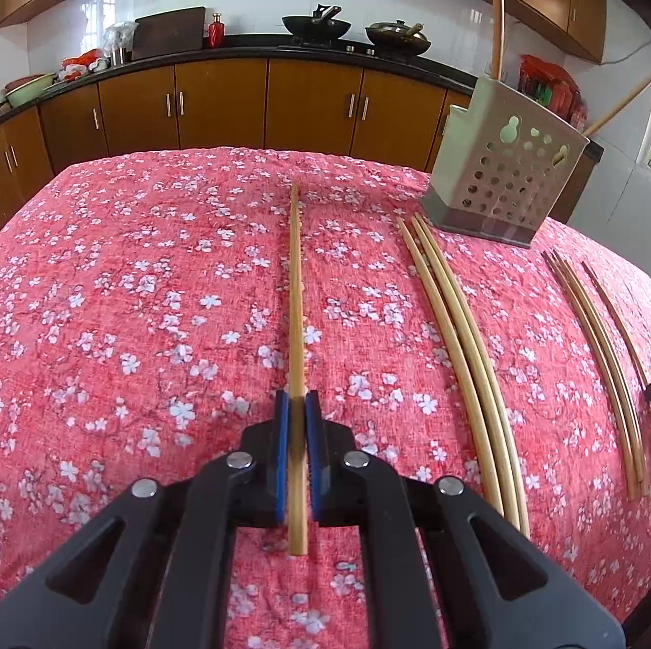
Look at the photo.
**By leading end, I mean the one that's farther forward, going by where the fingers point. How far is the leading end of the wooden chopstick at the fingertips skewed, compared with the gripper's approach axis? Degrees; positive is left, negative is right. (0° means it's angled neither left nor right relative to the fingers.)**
0

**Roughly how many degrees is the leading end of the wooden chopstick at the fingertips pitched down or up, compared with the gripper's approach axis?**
35° up

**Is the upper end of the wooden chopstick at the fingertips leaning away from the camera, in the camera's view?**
yep

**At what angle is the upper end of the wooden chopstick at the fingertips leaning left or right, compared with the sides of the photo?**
1° left

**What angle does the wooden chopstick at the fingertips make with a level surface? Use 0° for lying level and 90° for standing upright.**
1°

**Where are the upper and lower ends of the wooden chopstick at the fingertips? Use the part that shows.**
column 294, row 183 and column 298, row 555

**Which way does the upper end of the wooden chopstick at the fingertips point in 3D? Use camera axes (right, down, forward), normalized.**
(-0.07, -0.77, 0.63)

